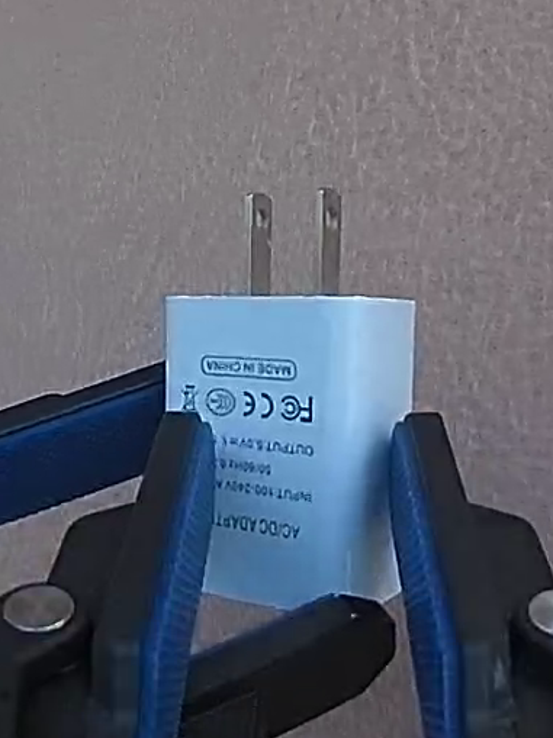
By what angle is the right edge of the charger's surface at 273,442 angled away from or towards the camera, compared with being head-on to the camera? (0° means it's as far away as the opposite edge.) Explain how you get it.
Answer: Normal (right, down, forward): x=-0.51, y=0.01, z=-0.86
Result: Towards the camera by 31 deg.
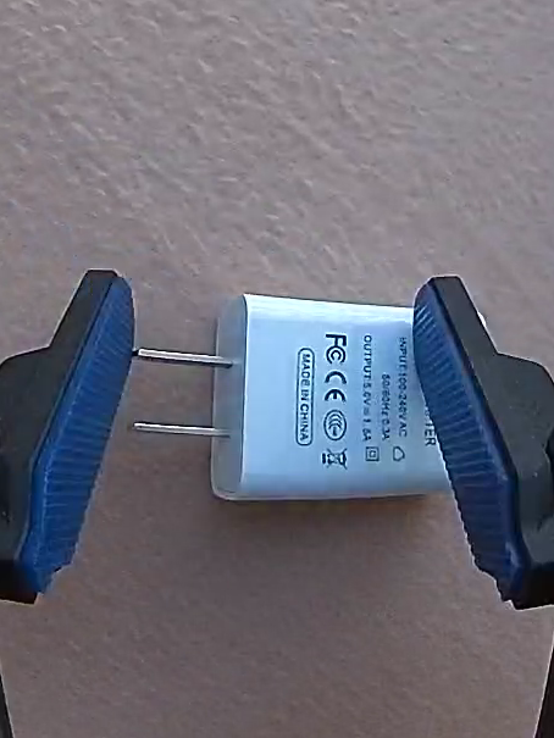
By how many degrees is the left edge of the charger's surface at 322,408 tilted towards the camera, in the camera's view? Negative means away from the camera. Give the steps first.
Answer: Normal (right, down, forward): x=0.33, y=0.05, z=-0.94
Result: 23
